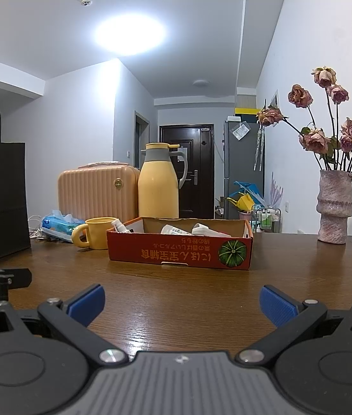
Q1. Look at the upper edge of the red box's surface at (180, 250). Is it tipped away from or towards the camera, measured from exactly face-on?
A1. towards the camera

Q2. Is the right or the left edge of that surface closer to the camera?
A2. the right edge

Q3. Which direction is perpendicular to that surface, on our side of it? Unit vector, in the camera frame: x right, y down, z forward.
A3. (-0.23, 0.17, -0.96)

